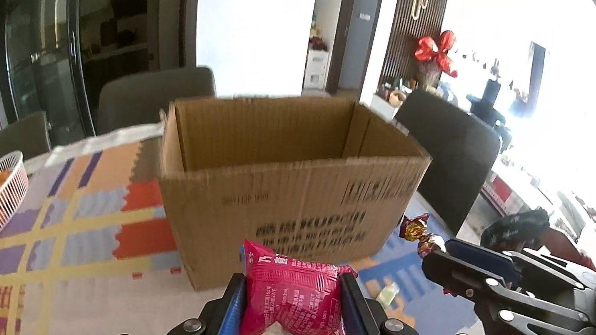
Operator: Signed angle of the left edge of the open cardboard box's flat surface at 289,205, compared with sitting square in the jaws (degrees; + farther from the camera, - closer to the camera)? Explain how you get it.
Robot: Normal (right, down, forward): x=0.31, y=0.58, z=-0.75
Line between the fingertips: x=1.00, y=0.01, z=0.04
Result: -17
